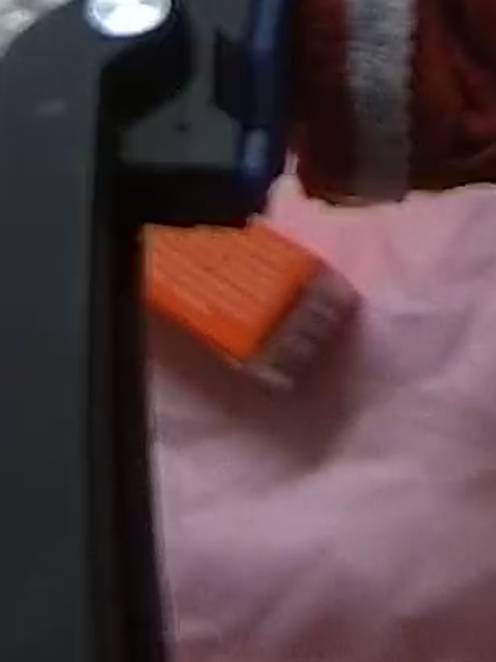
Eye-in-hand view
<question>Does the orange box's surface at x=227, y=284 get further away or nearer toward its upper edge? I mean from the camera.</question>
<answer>Further away.</answer>
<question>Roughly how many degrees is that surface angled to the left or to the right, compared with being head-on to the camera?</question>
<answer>Left by 24°.</answer>
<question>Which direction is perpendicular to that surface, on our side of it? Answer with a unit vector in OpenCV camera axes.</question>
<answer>[-0.38, -0.22, -0.90]</answer>
